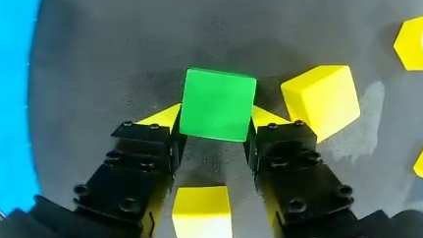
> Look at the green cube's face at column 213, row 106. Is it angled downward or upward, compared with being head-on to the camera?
Down.
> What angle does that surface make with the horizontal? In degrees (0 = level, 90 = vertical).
4°.
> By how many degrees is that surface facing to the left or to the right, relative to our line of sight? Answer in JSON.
{"direction": "none", "degrees": 0}
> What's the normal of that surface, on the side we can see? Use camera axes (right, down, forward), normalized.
x=0.00, y=0.33, z=-0.94
